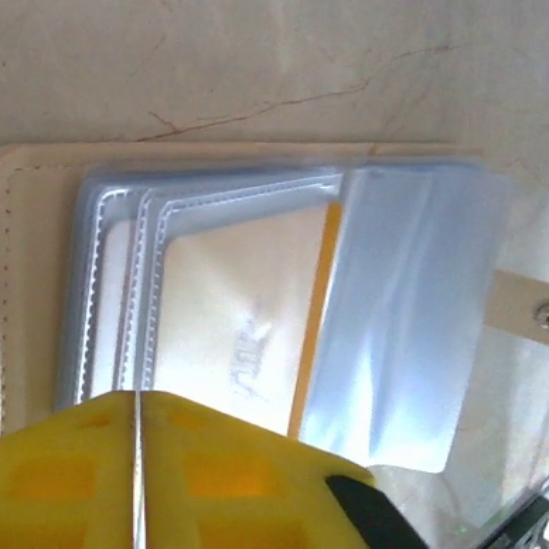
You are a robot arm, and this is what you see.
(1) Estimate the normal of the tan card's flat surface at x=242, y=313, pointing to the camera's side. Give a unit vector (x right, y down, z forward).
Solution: [0.75, 0.33, -0.58]
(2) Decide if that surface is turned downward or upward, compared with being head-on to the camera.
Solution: Down.
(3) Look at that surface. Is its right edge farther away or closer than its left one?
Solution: Farther away.
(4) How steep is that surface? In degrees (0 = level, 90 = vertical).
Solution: 2°.
